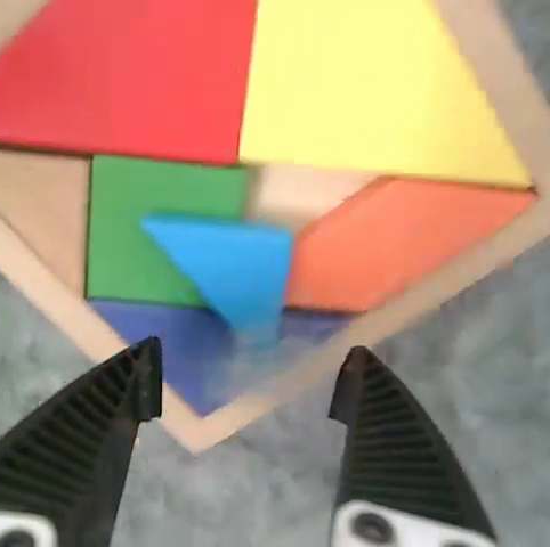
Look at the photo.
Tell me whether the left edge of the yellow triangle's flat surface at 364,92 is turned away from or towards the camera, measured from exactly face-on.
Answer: towards the camera
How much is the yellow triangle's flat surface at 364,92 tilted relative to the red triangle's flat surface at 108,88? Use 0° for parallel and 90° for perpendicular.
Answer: 2 degrees
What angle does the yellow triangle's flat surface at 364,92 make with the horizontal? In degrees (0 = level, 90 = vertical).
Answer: 1 degree
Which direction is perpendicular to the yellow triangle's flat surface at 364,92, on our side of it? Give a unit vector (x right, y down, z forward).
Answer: x=0.18, y=0.42, z=-0.89
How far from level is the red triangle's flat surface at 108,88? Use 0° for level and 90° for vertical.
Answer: 1 degree
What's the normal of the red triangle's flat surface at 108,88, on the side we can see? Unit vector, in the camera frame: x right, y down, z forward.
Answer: x=0.15, y=0.41, z=-0.90
